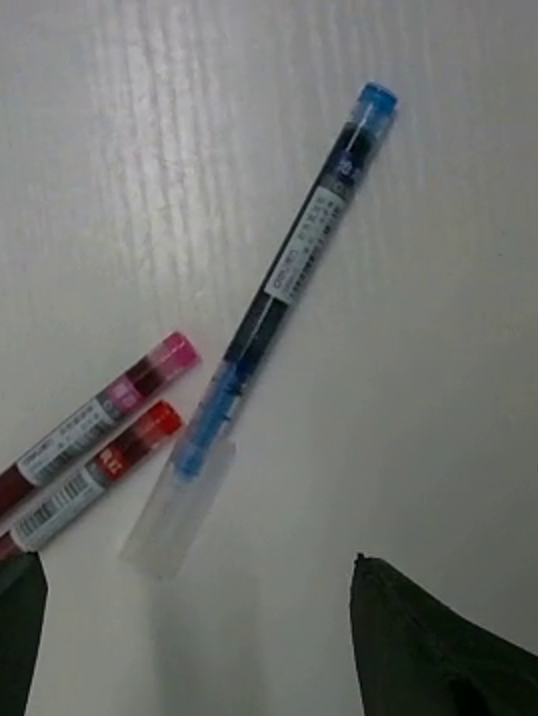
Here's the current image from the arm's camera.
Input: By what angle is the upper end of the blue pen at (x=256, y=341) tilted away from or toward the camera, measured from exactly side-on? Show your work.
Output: Ends: upper (x=382, y=87); lower (x=142, y=569)
Axis, lower to upper (right, down, forward): (0.45, -0.89, -0.08)
Result: Toward by 4°.
